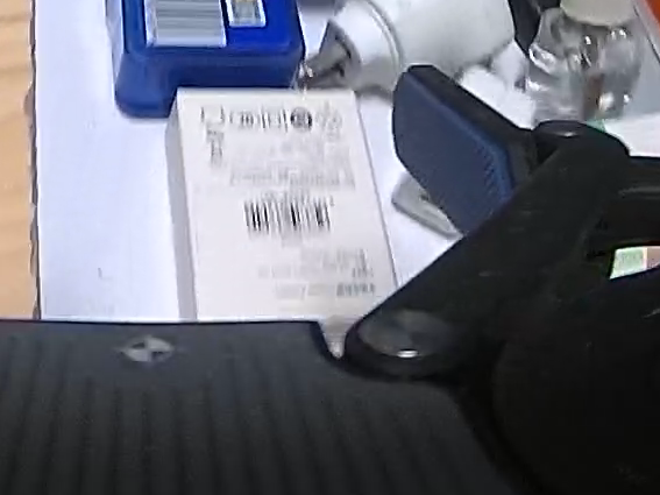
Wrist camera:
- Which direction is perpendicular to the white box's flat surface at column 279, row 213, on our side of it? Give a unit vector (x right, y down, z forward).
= [0.31, -0.36, -0.88]
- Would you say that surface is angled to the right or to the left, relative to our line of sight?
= Right.
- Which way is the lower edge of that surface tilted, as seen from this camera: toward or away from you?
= Toward.
